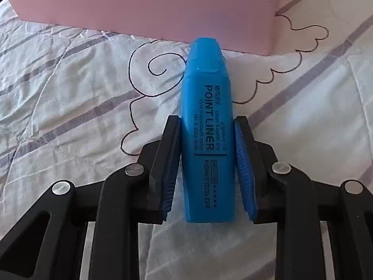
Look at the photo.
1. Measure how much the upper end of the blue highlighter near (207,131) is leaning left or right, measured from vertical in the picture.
2° left
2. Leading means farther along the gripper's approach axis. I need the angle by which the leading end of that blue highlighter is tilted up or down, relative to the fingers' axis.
46° up
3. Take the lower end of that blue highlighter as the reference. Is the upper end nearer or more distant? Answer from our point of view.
more distant
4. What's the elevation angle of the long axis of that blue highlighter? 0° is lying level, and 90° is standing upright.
11°
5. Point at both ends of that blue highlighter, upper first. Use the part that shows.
(204,37) and (210,223)
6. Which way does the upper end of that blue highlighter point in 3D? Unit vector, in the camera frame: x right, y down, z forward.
(0.00, -0.98, 0.20)
